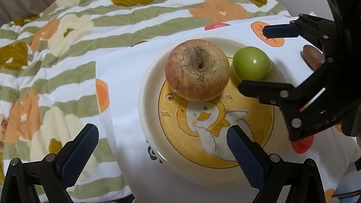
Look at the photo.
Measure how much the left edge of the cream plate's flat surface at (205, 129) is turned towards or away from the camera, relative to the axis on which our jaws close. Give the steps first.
Normal (right, down, forward): [0.05, -0.42, -0.90]
Line between the fingertips: [0.99, 0.00, 0.13]
Result: Away from the camera by 4 degrees
